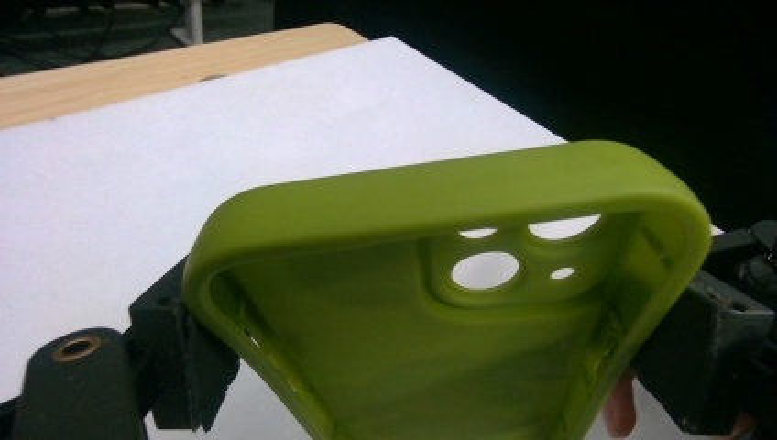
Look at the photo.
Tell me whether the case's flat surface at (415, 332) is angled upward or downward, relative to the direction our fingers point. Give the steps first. Normal (right, down, forward): (0.04, 0.63, -0.78)
Fingers: (0.00, -0.30, 0.95)
Result: Down.
